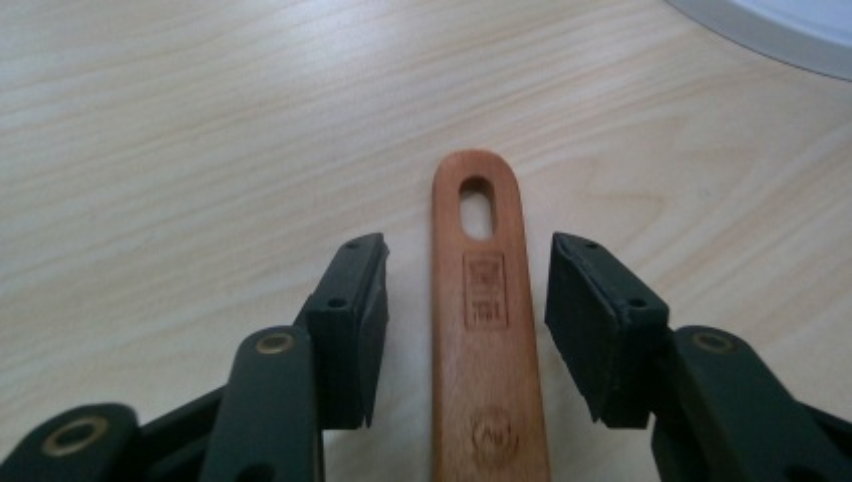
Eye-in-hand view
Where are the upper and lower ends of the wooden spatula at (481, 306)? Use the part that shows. (474, 149) and (489, 481)
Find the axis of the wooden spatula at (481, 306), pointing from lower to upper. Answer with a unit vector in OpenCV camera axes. [0.01, -0.89, 0.46]
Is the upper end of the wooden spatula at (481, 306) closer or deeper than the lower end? deeper
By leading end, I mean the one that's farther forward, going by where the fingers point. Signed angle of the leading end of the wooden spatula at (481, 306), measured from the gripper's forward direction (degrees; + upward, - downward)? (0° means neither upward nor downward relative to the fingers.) 44
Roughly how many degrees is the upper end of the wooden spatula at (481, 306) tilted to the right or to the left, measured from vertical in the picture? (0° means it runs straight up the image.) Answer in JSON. {"direction": "left", "degrees": 3}
